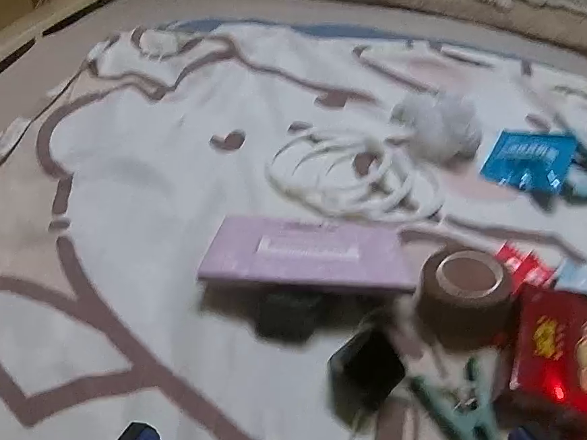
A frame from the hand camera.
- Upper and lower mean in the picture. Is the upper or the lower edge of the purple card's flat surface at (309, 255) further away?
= the upper edge
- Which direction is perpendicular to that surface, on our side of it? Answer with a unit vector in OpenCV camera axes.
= (0.05, -0.92, -0.39)
